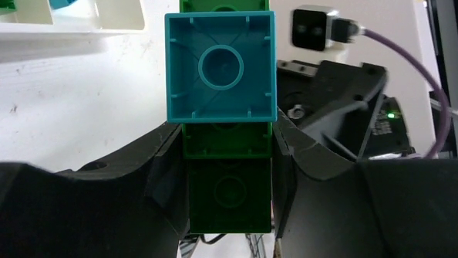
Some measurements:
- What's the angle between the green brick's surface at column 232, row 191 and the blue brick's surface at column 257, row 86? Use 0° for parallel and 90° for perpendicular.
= 1°
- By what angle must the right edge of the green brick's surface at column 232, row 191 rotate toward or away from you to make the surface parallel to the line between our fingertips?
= turn it away from me by 1°
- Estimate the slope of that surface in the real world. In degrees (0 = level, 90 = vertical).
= 81°
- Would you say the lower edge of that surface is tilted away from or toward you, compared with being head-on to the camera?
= away
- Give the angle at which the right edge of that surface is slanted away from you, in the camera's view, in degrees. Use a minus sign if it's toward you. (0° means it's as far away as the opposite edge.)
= -5
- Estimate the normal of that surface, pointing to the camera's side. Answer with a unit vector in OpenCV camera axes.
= [-0.09, 0.22, -0.97]
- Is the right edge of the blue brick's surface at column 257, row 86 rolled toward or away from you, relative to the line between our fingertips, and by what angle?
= toward by 1°
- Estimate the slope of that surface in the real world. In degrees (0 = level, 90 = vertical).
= 80°
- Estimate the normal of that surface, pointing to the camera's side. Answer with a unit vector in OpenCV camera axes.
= [-0.08, 0.22, -0.97]
